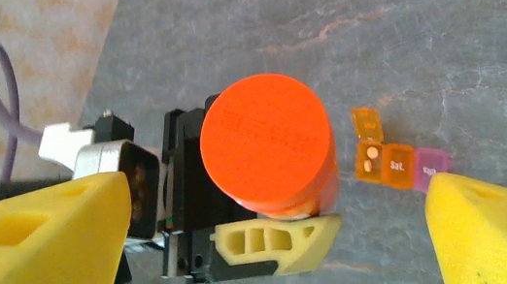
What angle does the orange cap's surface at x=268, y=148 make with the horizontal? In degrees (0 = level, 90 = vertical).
25 degrees

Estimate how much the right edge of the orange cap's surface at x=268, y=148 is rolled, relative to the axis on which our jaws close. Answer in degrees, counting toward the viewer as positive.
9

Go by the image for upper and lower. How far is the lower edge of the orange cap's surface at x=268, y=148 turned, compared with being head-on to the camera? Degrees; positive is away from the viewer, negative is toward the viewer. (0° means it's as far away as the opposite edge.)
-12

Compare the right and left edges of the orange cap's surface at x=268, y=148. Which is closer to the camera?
right

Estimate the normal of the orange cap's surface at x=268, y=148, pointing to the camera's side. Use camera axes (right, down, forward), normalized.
x=-0.21, y=-0.23, z=-0.95

